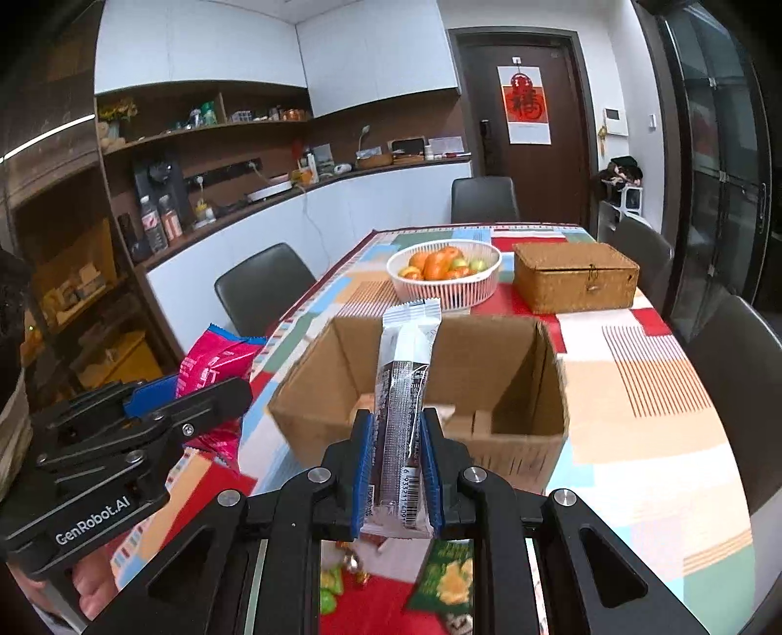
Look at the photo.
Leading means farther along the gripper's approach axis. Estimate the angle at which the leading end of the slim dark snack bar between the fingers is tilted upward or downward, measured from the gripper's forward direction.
42° upward

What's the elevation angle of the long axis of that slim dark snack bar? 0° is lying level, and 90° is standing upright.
21°

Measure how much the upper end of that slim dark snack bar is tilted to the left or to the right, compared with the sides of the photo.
5° to the right

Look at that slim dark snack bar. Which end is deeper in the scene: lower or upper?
the upper end

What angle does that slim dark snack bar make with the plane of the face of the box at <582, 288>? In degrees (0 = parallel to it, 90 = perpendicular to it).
66°

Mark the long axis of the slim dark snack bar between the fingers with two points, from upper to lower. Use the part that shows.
<411, 296> and <389, 535>

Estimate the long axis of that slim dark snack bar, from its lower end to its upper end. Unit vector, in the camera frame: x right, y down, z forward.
[0.10, -0.80, 0.59]

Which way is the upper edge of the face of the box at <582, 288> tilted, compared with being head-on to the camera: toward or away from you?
toward me

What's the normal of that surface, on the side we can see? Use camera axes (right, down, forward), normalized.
[-0.11, 0.49, -0.87]

